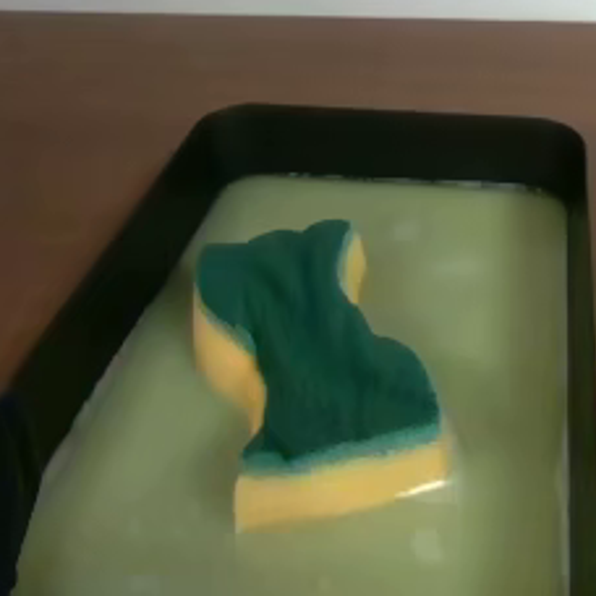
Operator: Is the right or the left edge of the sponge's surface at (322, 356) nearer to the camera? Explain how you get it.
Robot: Normal (right, down, forward): [-0.12, -0.74, -0.67]
Result: right
